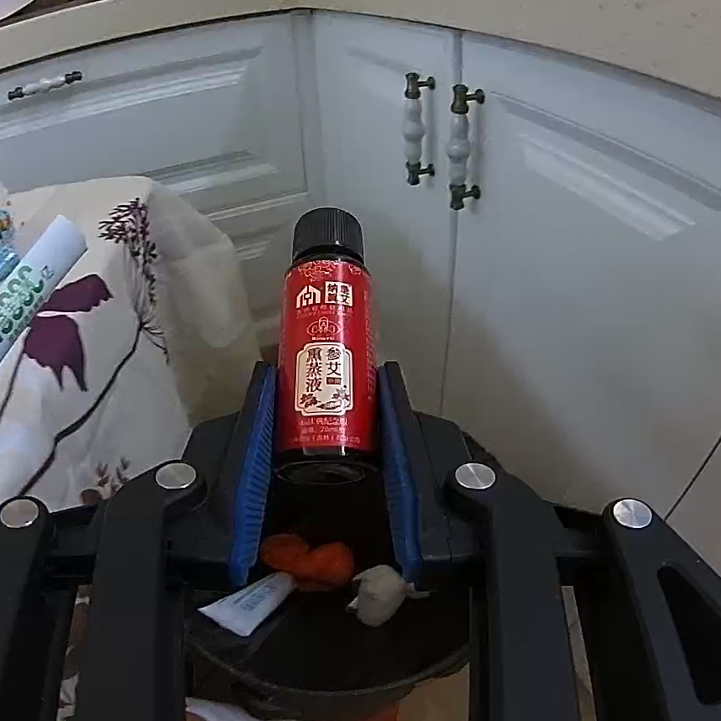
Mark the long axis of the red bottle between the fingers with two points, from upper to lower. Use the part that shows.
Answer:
column 328, row 208 and column 325, row 484
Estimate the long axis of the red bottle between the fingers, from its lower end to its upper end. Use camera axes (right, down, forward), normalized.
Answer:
(-0.02, -0.89, 0.45)
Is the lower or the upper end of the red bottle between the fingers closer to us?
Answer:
lower
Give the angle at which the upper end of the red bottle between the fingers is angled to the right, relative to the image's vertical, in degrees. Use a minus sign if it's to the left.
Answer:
1
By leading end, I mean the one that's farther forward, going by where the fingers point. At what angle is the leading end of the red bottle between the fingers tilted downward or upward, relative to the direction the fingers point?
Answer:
36° up
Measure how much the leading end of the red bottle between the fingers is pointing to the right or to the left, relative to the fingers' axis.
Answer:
1° right
